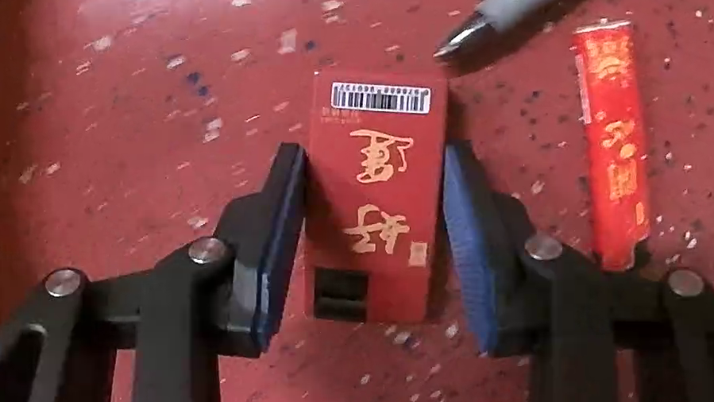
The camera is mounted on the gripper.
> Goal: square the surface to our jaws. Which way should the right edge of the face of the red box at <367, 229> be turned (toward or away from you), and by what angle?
turn it 2 deg away from me
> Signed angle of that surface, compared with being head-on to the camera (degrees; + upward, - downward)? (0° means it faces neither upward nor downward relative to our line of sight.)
-20
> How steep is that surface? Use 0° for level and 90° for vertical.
2 deg
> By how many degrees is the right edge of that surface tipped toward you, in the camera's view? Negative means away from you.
2
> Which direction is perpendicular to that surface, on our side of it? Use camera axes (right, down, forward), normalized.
[-0.06, 0.28, -0.96]
